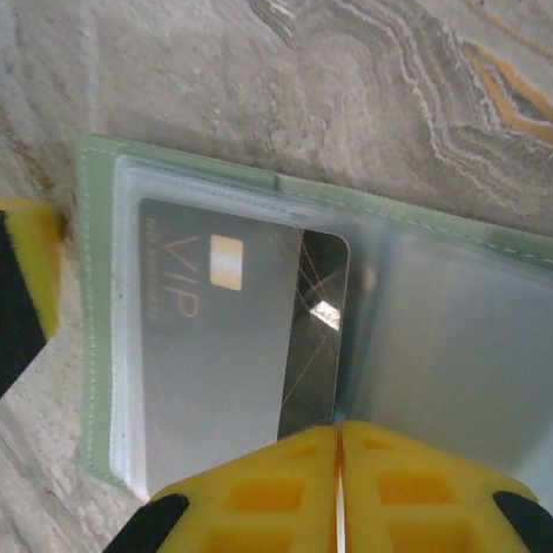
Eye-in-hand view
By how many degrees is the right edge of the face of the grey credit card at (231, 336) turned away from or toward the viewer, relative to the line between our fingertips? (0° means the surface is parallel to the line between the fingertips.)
Toward the viewer by 29°

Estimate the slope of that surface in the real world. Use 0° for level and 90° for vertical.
1°

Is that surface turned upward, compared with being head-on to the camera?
No

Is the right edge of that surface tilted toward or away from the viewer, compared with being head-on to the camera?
Toward the viewer

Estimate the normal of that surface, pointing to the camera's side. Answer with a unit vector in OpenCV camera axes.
x=-0.58, y=0.20, z=-0.79

